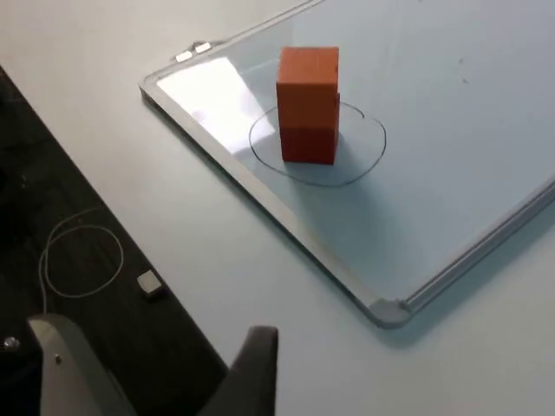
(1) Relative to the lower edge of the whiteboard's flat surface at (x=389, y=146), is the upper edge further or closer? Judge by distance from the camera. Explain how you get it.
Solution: Normal (right, down, forward): x=-0.03, y=-0.63, z=-0.78
Result: Further.
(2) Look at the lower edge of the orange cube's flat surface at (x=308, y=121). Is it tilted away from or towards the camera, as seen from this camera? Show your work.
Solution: Normal (right, down, forward): x=-0.07, y=0.82, z=-0.57
Result: Away from the camera.
